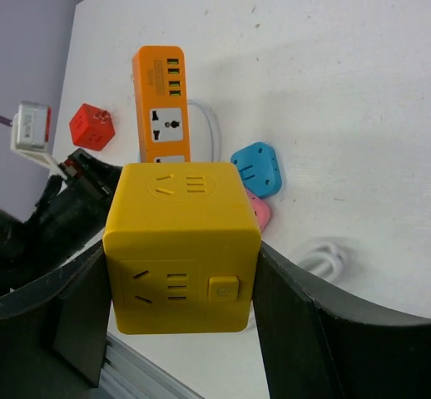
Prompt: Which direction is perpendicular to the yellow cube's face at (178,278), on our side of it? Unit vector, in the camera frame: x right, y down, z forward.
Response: (0.10, 0.45, -0.89)

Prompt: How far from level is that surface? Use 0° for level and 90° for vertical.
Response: 55°.

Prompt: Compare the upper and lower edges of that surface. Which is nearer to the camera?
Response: Upper.

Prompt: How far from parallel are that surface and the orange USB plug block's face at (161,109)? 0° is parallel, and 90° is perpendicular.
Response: 21°.

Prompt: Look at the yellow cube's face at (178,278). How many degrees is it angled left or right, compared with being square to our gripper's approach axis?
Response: Right by 1°.

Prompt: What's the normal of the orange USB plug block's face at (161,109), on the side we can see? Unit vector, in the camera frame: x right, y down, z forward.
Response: (0.34, 0.17, -0.93)

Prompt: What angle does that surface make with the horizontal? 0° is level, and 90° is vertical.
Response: 61°.

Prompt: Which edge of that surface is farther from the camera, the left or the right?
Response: Right.

